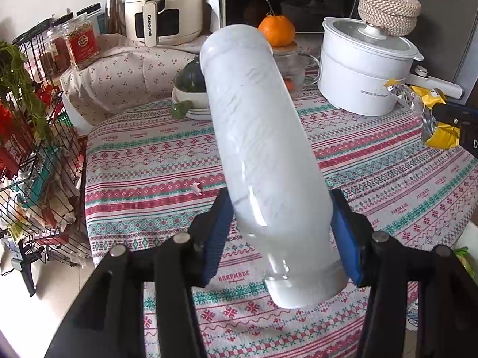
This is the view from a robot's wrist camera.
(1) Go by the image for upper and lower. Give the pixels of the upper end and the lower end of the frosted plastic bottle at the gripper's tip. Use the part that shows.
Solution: column 226, row 26 and column 316, row 303
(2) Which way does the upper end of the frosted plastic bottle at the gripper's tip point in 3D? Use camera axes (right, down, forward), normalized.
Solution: x=-0.26, y=-0.94, z=0.21
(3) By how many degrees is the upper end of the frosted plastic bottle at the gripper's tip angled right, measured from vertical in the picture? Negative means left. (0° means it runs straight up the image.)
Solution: -18
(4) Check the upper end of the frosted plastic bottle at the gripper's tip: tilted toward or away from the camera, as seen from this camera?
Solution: Away
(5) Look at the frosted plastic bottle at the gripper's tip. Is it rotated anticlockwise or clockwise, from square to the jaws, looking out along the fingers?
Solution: Anticlockwise
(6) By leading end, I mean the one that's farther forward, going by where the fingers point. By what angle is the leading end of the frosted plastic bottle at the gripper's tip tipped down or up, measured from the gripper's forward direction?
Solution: Up by 54 deg
